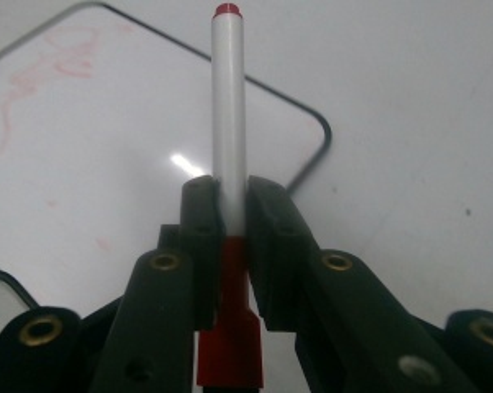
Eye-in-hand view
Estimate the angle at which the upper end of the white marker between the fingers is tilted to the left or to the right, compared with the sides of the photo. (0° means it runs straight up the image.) 1 deg left
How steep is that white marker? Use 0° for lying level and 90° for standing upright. 24 deg
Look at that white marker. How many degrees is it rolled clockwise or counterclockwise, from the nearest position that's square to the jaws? 1 deg CCW
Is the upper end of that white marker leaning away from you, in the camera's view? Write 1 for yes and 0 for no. 1
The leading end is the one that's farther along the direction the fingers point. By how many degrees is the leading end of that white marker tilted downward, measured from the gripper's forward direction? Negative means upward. -66
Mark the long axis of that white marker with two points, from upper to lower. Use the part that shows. <228, 3> and <232, 235>
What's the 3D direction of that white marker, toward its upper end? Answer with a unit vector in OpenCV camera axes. (-0.02, -0.99, 0.11)
